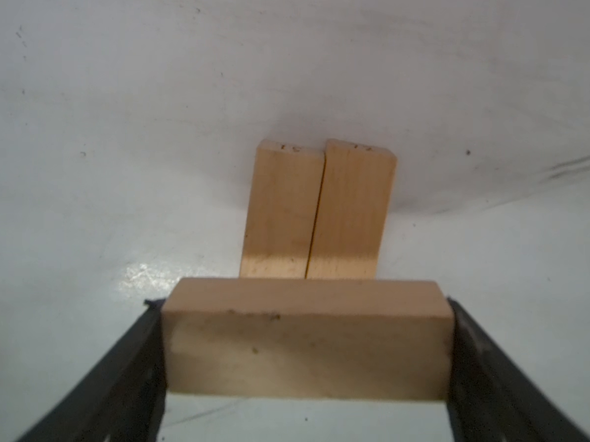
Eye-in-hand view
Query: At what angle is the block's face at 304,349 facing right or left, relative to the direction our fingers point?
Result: 3 deg left.
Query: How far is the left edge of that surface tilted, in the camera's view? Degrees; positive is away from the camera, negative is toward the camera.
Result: 3
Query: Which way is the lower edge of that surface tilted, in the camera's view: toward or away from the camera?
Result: Away.
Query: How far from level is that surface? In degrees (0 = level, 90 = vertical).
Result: 1 deg.
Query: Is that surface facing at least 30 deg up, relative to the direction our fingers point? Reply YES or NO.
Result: NO
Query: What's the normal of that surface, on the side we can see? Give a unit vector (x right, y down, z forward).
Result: (-0.07, 0.41, -0.91)
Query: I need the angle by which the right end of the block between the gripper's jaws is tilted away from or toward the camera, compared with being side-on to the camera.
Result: 2 deg toward.
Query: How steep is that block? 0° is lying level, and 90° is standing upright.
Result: 0 deg.
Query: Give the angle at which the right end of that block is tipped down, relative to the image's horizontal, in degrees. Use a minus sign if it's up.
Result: 1
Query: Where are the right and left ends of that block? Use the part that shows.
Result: 458,345 and 156,339
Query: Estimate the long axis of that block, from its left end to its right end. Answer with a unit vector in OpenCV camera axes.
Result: (1.00, 0.01, -0.07)
